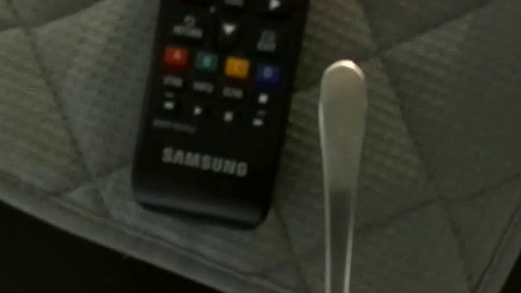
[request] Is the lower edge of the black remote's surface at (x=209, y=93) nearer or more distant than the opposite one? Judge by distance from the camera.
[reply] nearer
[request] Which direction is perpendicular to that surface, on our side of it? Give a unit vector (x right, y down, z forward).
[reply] [0.01, -0.10, -0.99]
